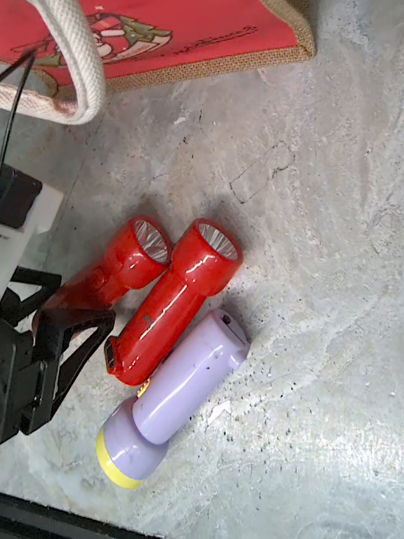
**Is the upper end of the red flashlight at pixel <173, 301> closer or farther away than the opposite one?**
closer

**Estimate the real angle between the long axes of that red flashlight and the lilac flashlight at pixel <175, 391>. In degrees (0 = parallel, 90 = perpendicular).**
7°

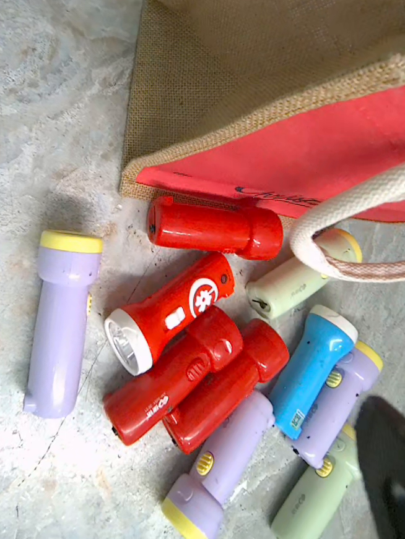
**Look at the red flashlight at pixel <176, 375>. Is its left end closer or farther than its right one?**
closer

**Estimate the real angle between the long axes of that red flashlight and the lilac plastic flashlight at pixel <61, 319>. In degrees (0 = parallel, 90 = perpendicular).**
55°

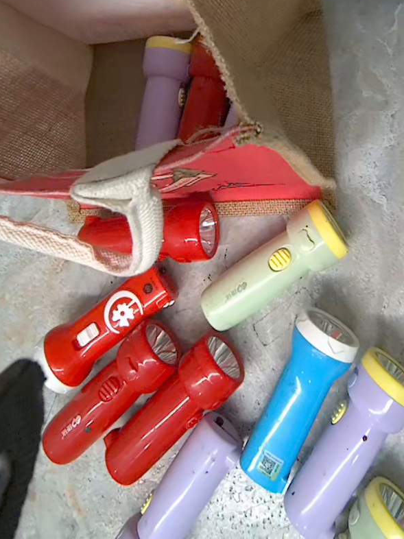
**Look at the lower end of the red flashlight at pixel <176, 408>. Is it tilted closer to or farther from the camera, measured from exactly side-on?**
farther

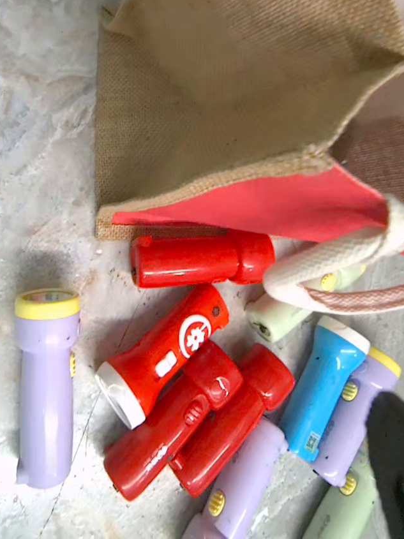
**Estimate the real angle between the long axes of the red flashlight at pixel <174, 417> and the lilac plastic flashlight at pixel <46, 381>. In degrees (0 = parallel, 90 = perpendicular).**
52°

